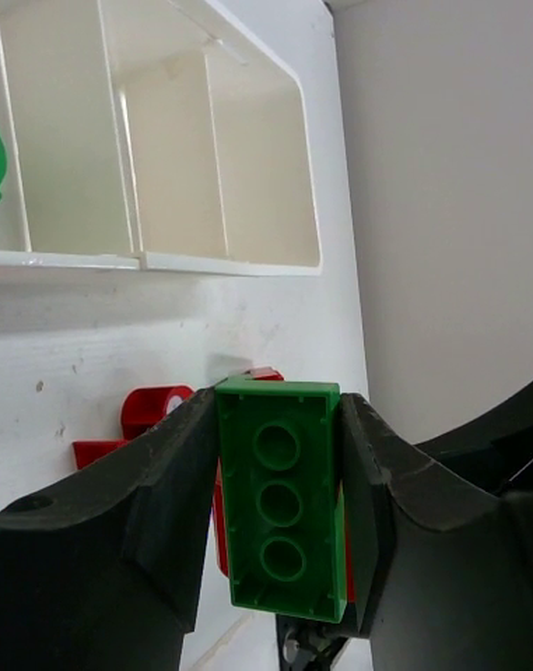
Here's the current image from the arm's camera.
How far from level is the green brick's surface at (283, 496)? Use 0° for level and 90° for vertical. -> 81°
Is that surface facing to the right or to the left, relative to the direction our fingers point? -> left
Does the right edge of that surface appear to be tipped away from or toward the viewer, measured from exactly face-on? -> toward
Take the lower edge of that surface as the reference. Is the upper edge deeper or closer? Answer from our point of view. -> closer
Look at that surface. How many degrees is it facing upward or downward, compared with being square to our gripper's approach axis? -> 42° up
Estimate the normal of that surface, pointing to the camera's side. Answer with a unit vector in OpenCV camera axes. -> (-0.29, 0.13, -0.95)
